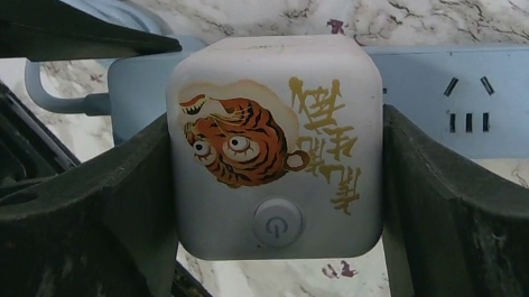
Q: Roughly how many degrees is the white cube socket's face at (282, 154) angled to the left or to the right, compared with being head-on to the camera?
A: to the left by 4°
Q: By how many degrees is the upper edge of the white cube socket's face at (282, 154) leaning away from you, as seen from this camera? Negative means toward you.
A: -17
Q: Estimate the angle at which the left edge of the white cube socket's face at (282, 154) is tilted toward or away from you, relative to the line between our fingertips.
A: 0°
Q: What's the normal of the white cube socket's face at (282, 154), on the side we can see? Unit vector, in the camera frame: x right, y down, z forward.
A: (-0.10, 0.28, -0.96)
